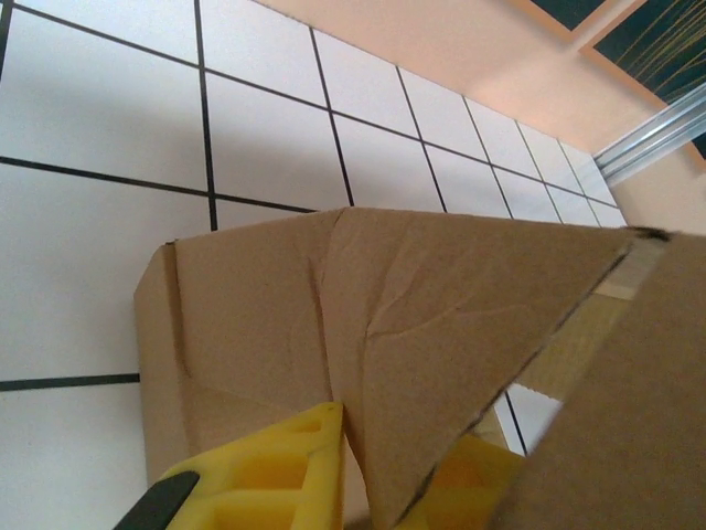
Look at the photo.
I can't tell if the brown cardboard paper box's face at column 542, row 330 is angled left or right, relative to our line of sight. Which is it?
left
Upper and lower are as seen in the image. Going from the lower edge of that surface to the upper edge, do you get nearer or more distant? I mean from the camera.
more distant
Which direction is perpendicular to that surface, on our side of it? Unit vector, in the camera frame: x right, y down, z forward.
x=-0.73, y=-0.40, z=-0.56
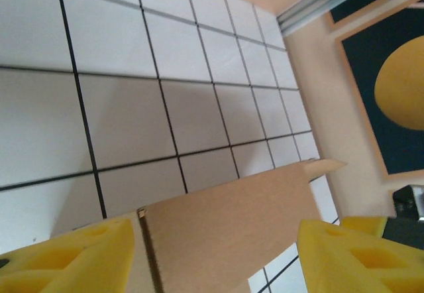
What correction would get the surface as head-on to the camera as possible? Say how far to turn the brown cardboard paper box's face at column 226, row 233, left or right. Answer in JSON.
{"turn": "left", "degrees": 43}
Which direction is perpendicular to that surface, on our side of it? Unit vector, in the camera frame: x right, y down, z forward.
x=0.64, y=-0.31, z=-0.70
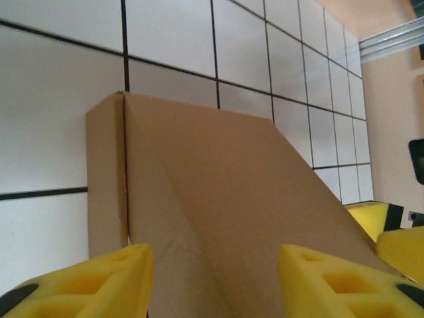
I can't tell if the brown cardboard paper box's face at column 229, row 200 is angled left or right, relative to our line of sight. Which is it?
right
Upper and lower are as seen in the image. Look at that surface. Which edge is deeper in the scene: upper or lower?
upper
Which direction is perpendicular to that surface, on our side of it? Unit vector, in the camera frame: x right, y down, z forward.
x=0.50, y=-0.67, z=-0.56
